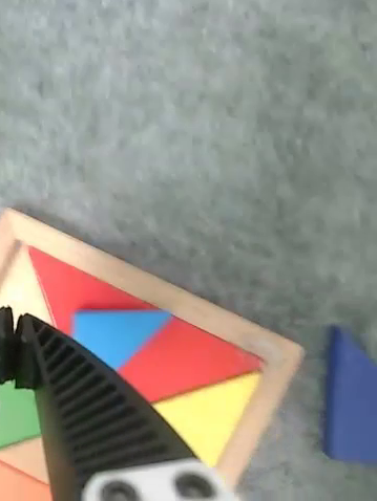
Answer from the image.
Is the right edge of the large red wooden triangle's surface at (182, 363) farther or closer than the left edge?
farther
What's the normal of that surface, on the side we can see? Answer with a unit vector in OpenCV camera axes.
[0.20, -0.02, -0.98]
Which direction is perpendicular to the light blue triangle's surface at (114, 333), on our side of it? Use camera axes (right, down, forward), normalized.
[0.21, 0.01, -0.98]
